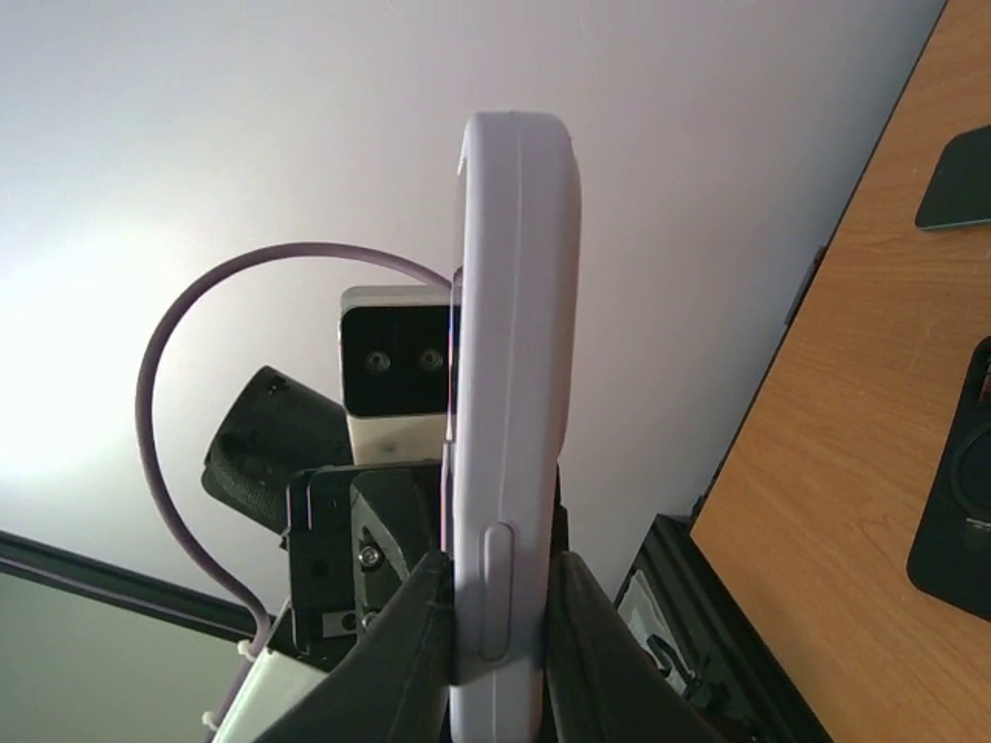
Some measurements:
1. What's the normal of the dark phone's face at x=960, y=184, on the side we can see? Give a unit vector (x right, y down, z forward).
[-0.93, -0.36, -0.13]
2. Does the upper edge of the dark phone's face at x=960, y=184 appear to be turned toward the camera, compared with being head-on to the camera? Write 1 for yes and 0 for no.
0
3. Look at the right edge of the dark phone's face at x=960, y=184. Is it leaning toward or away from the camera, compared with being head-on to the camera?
toward
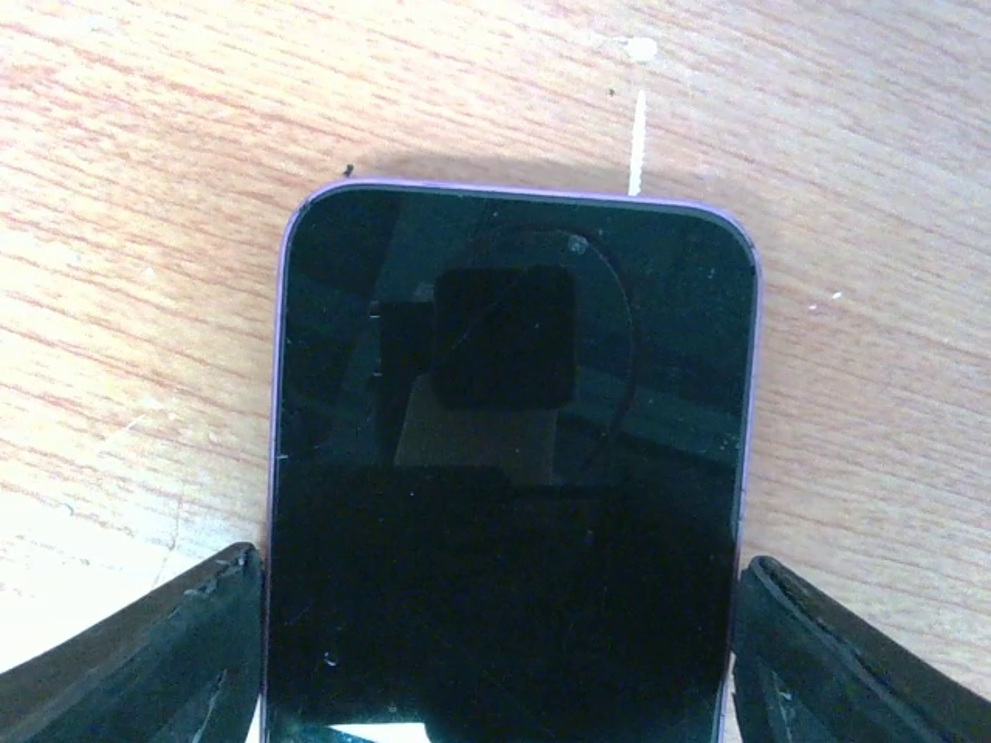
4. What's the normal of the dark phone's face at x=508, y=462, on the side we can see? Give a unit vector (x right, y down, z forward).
[0.04, 0.04, -1.00]
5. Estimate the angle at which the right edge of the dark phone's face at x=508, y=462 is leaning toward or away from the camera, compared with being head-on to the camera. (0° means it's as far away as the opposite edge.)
4° away
